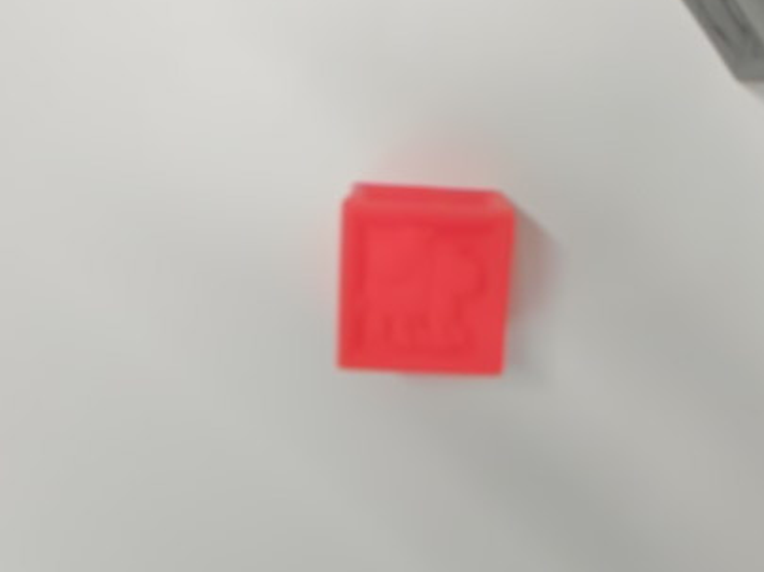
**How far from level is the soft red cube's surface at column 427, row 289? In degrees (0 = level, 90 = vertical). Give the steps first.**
Normal (right, down, forward): (-0.05, 0.12, -0.99)
Up: (-0.06, 0.20, -0.98)
Result: 5°.

